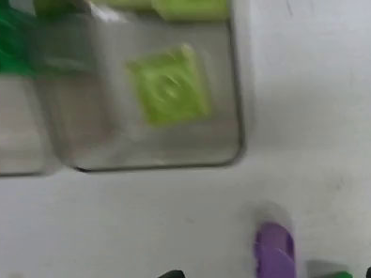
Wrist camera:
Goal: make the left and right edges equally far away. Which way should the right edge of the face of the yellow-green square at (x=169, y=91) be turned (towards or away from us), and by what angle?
Turn it away from us by 17°.
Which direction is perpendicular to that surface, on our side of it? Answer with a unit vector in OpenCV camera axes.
x=-0.26, y=0.12, z=-0.96
